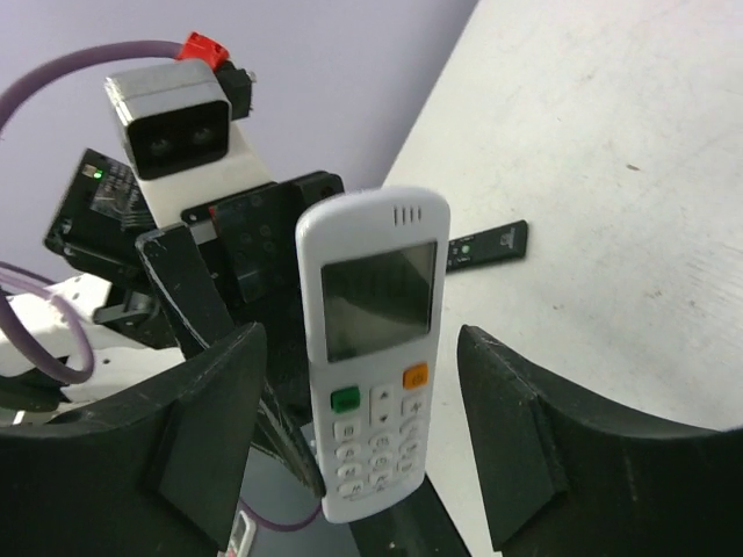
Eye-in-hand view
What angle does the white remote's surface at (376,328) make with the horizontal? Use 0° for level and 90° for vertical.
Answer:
87°
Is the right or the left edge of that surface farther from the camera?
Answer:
right
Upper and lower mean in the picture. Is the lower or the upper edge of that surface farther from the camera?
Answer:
lower
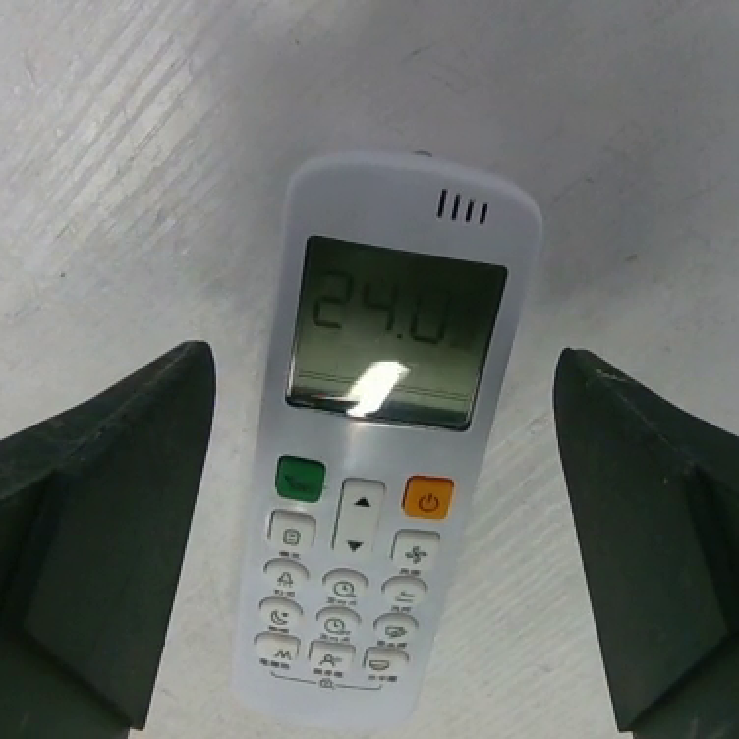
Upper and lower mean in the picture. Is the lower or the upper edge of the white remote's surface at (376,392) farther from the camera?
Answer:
lower
